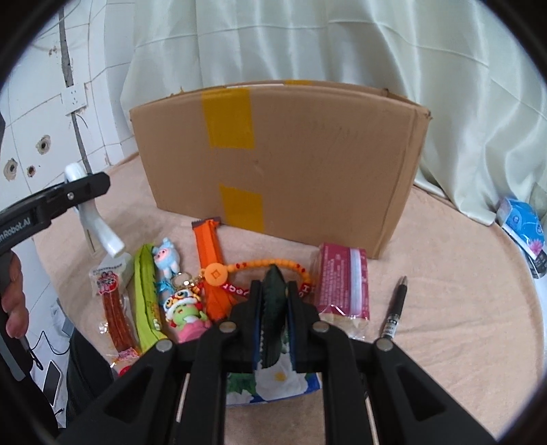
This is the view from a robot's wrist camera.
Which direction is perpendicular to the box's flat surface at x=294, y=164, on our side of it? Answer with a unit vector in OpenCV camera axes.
[-0.36, 0.62, -0.70]
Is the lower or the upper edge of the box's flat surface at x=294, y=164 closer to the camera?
upper
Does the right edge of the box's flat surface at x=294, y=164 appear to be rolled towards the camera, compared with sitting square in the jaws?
yep
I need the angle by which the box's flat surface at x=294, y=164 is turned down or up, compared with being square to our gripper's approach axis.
29° down
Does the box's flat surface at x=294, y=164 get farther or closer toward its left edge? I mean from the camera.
farther
